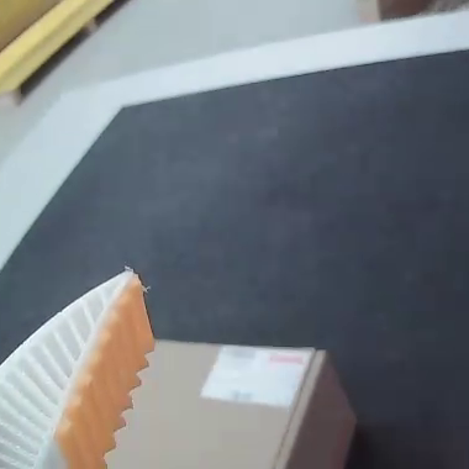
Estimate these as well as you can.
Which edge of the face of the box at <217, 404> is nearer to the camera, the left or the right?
Right.
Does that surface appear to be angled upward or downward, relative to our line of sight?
Up.
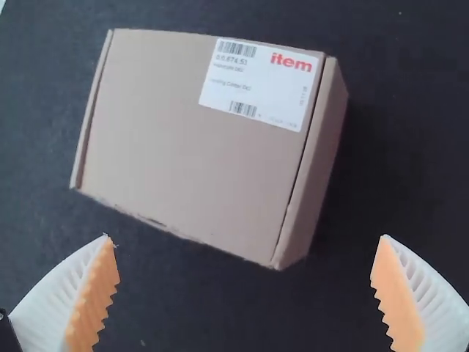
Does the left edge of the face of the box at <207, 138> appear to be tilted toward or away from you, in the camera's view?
Away.
